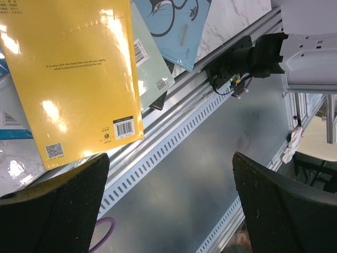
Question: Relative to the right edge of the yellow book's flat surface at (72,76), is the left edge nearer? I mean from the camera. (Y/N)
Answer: Y

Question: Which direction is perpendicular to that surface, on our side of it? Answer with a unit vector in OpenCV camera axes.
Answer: x=0.54, y=0.31, z=-0.78

